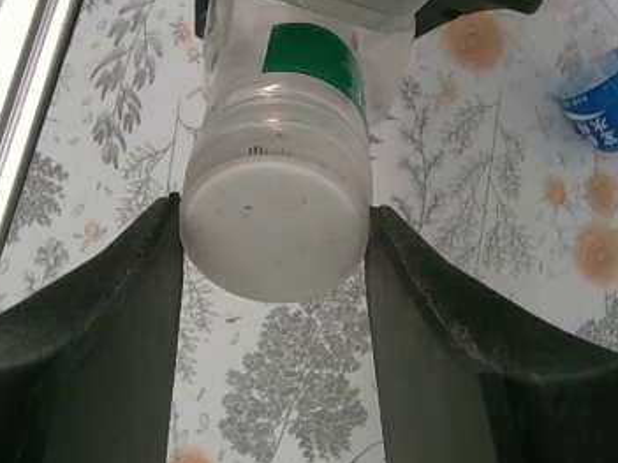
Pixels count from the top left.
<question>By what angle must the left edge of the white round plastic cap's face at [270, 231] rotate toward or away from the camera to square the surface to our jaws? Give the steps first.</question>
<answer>Normal (right, down, forward): x=-0.01, y=0.60, z=-0.80
Line between the fingertips: x=1.00, y=0.00, z=0.03
Result: turn it 2° toward the camera</answer>
